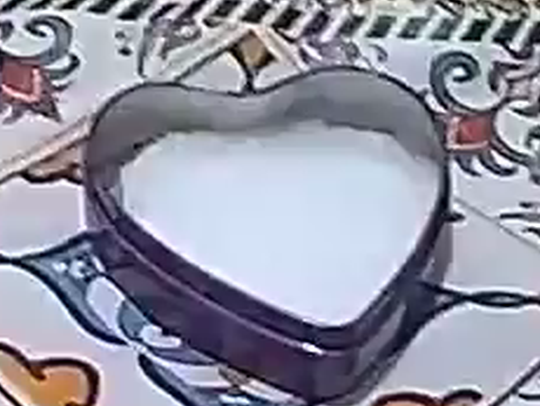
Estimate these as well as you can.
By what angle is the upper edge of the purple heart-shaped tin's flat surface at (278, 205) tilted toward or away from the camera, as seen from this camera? 46° away from the camera.
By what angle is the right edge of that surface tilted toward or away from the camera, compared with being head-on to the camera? 3° toward the camera.
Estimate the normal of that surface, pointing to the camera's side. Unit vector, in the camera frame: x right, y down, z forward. [-0.04, -0.72, -0.69]
